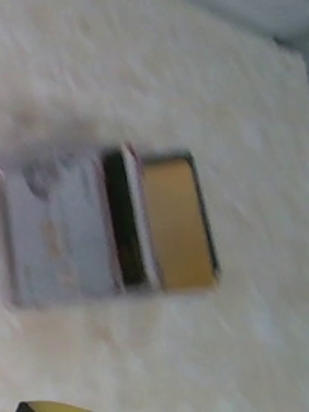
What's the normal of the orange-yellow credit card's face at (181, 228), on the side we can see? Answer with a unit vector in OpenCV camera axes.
[0.15, -0.24, -0.96]
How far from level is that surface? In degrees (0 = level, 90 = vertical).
46°
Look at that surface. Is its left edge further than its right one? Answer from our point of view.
no
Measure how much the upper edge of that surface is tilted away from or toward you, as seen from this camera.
12° away
